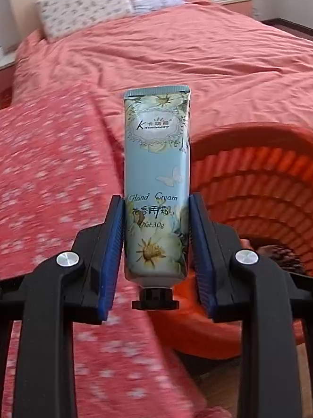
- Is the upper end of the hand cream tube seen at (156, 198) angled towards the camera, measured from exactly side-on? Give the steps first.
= Ends: upper (157, 85); lower (155, 309)
Axis, lower to upper (right, down, forward): [0.01, -0.96, 0.28]
Result: No.
